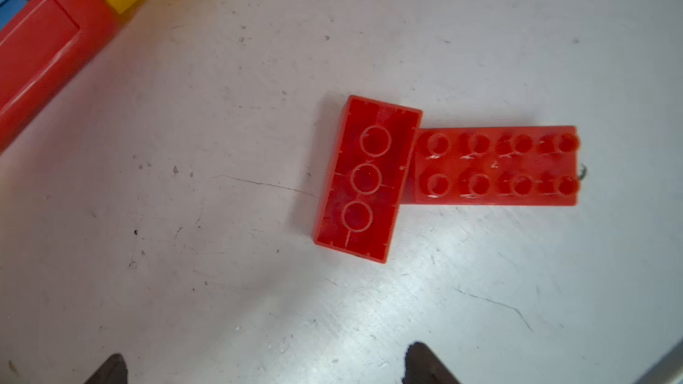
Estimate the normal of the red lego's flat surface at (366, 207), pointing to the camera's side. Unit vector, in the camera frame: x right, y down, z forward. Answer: [0.11, -0.09, -0.99]
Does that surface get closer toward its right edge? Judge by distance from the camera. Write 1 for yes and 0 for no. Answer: 0
